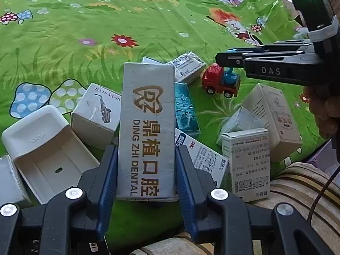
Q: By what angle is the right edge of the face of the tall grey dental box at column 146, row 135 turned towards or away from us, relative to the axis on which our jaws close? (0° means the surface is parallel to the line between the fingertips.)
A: 0 degrees
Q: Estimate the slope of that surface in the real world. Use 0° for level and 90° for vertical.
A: 26 degrees
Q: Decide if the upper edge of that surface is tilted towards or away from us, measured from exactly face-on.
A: away
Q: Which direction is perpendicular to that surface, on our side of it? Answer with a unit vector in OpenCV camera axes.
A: (0.12, -0.21, -0.97)
